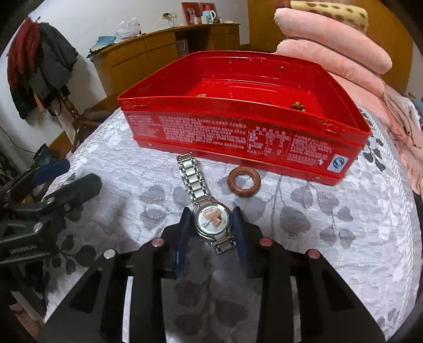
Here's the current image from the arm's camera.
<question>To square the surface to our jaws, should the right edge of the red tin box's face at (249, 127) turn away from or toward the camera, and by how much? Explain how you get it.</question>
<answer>Normal (right, down, forward): (-0.33, 0.76, -0.57)
Line between the fingertips: (1.00, 0.00, 0.00)
Result: Turn it 19 deg away from the camera</answer>
